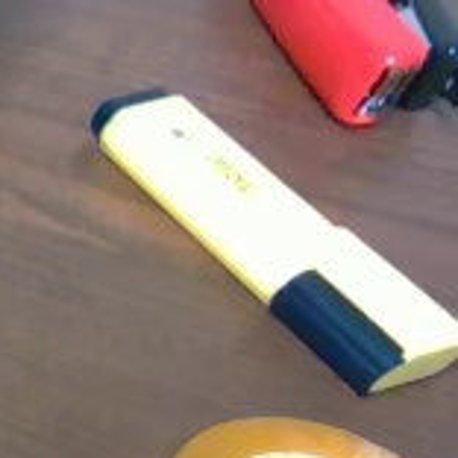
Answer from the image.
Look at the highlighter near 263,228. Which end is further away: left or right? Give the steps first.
Ends: left 113,95; right 430,375
Axis, right to left (right, down, forward): x=-0.59, y=-0.65, z=0.47
Result: Left.
